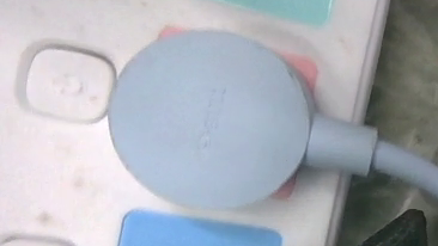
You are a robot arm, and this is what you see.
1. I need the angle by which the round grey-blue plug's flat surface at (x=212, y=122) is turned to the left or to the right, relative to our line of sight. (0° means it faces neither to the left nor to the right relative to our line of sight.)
to the left by 12 deg
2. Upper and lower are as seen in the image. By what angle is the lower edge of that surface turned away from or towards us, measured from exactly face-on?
away from us by 1 deg
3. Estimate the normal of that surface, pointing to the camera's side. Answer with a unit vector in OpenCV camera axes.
[-0.19, 0.02, -0.98]
